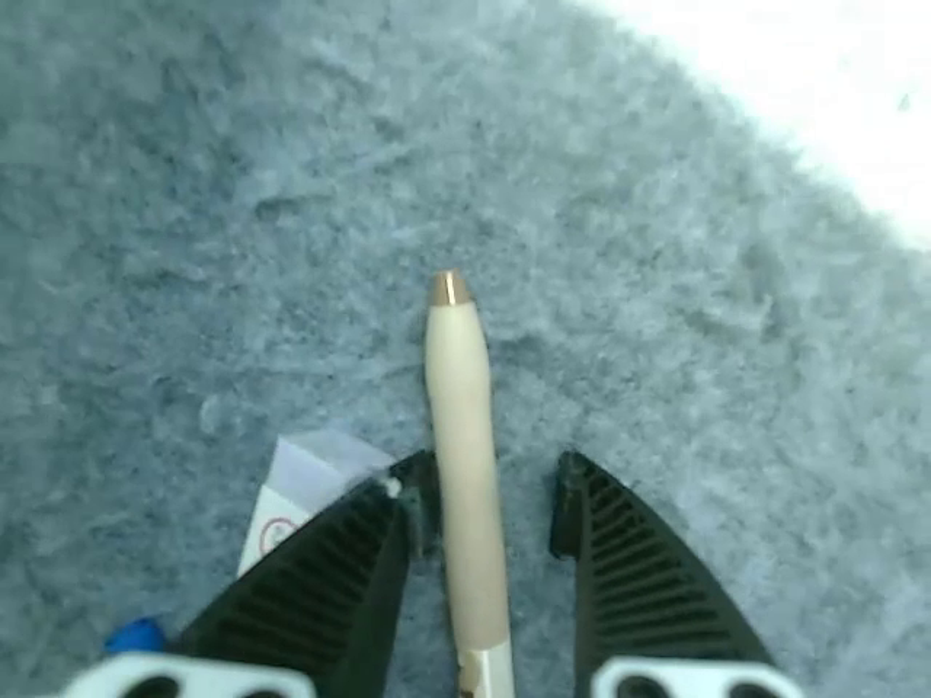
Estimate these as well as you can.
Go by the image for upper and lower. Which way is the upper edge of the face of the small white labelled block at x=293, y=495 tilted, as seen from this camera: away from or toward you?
toward
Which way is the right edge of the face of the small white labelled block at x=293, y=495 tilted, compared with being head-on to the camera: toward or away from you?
toward
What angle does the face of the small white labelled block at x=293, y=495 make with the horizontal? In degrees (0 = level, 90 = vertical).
15 degrees
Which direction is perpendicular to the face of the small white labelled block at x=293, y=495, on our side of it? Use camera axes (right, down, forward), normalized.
x=-0.26, y=0.11, z=-0.96
